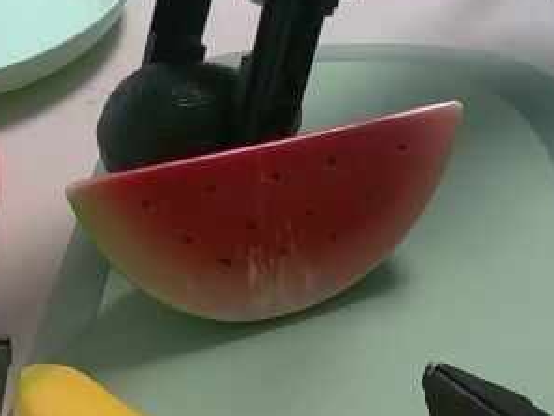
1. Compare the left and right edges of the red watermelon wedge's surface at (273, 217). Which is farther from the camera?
The right edge.
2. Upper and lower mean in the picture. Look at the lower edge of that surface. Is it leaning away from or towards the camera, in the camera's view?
Away from the camera.
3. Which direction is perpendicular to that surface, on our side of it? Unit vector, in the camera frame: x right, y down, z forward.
(0.23, 0.44, -0.87)
